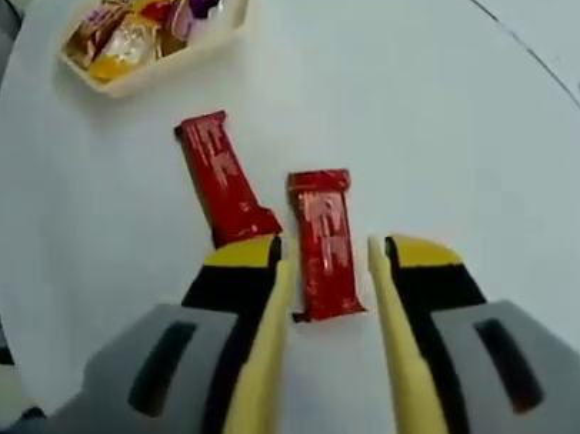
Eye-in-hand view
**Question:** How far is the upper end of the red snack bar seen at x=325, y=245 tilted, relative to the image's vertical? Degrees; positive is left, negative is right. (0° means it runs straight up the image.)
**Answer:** 7

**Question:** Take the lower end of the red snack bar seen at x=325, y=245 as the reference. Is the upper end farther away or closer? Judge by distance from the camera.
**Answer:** Farther away.

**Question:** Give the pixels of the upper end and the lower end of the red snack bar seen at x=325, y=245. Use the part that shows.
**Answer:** x=317, y=171 and x=334, y=319

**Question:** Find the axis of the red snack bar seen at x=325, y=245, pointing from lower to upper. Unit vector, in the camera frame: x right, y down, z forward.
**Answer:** (-0.05, -0.96, 0.29)

